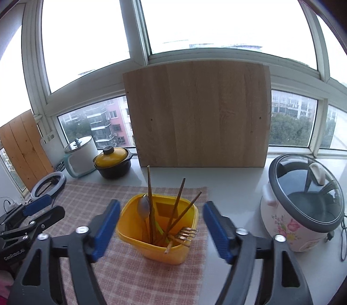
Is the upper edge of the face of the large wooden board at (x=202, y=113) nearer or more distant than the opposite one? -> Nearer
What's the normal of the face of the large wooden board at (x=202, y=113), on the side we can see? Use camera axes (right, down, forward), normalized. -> [-0.17, 0.41, -0.90]
